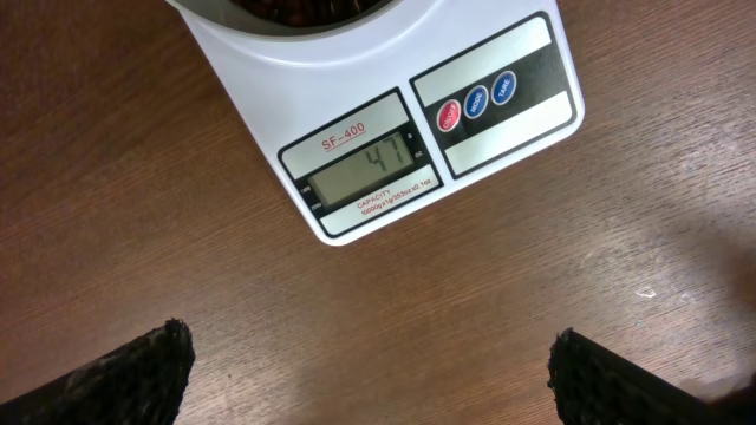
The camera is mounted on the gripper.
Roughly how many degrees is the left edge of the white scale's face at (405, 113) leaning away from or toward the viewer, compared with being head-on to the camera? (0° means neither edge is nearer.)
6° toward
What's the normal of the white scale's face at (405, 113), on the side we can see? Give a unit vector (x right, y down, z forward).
x=0.03, y=0.37, z=-0.93
